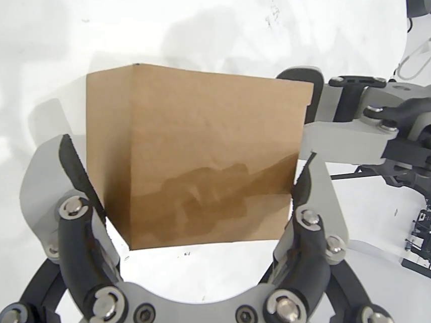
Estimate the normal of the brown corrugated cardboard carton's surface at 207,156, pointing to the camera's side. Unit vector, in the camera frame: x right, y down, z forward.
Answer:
[0.35, 0.26, -0.90]
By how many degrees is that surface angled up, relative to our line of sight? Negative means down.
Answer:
-15
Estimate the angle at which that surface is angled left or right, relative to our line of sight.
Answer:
Right by 19°
